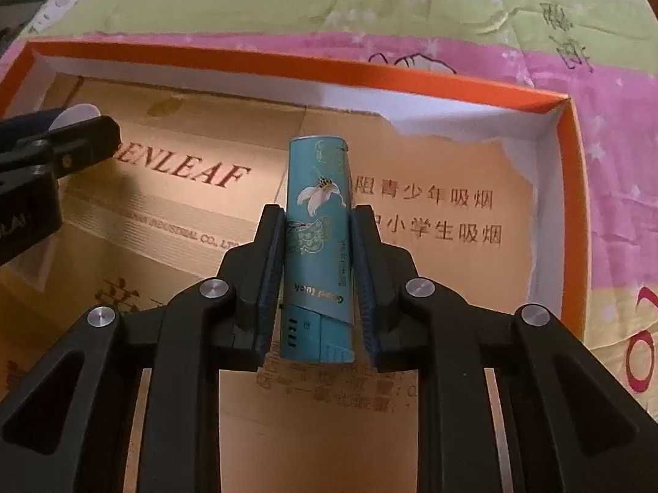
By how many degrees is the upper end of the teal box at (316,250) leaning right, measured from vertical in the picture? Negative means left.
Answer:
1
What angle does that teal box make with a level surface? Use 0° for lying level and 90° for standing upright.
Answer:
5°
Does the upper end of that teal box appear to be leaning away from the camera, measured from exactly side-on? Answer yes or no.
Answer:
Yes
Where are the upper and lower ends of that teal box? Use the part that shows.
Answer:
(317,136) and (315,362)
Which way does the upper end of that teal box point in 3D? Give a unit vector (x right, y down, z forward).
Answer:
[-0.01, -0.94, 0.35]
